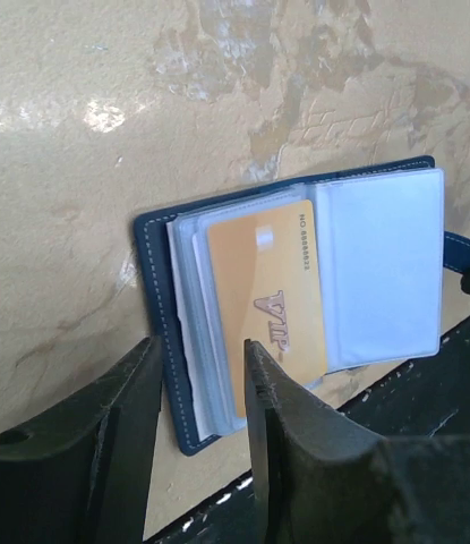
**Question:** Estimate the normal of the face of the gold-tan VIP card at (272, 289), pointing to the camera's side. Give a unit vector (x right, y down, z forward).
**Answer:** x=0.56, y=0.16, z=-0.81

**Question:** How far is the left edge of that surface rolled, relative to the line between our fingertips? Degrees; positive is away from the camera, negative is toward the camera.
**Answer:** -32

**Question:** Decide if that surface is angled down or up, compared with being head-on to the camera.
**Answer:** Down

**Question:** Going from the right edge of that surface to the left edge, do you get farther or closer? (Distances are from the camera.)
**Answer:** Closer

